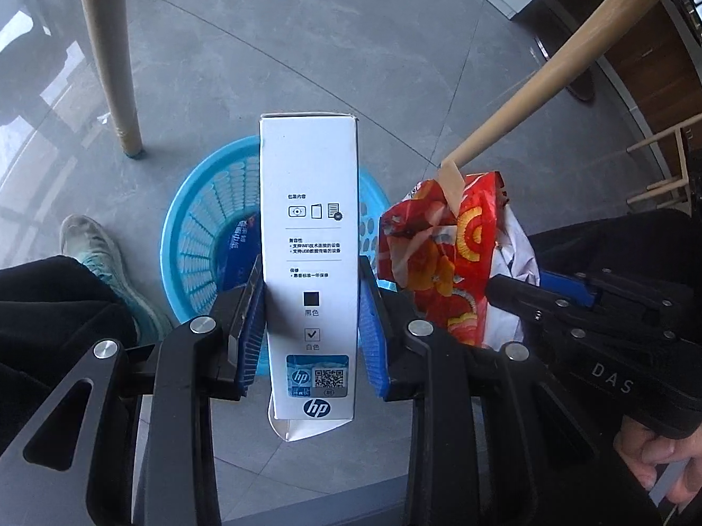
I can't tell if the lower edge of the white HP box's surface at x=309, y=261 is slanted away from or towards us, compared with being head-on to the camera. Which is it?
away from us
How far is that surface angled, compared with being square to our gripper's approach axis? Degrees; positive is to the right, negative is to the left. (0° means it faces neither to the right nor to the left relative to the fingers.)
-3
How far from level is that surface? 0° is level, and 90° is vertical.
22°
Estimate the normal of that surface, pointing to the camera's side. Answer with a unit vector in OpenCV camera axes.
x=0.09, y=0.24, z=-0.97
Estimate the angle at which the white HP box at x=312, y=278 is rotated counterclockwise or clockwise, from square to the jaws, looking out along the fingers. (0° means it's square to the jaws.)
1° counterclockwise
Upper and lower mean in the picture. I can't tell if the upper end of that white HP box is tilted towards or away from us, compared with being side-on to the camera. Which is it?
towards us
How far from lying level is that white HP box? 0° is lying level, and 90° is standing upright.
15°
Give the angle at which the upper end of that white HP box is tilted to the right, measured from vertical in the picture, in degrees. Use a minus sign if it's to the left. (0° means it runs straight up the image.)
-1
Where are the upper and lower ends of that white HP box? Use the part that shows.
x=310, y=112 and x=314, y=441
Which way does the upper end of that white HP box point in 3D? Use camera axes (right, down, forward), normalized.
x=0.01, y=-0.97, z=-0.25
